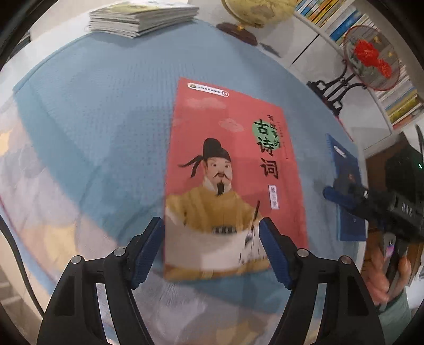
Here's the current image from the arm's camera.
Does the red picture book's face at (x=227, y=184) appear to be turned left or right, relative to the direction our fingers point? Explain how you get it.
Normal (right, down, forward): [0.35, -0.36, -0.87]
Fingers: [-0.02, -0.24, 0.97]
Result: Right
